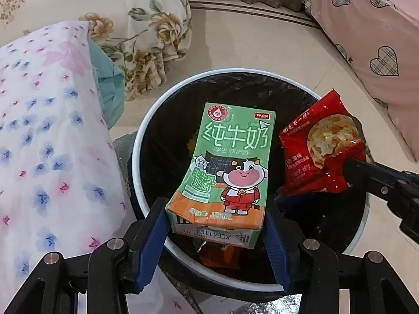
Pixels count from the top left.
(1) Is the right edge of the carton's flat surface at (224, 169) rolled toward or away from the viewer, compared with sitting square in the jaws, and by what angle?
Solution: Toward the viewer by 1°.
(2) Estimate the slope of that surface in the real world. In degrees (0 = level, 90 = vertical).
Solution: 8°.
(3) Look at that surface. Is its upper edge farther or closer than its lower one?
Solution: Farther.
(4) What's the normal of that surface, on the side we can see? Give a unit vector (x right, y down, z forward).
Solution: x=-0.02, y=-0.55, z=-0.84
